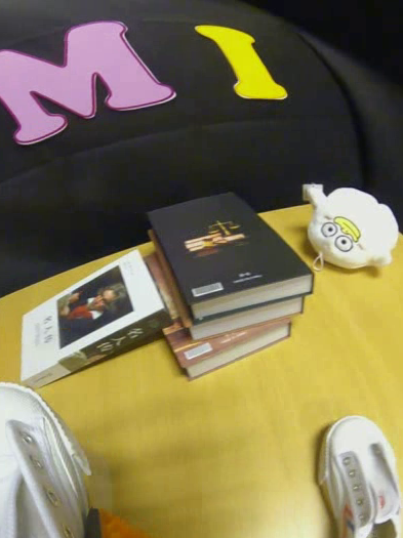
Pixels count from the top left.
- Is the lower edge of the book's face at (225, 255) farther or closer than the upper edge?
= closer
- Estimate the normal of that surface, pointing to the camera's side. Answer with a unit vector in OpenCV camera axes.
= [-0.18, -0.75, -0.63]
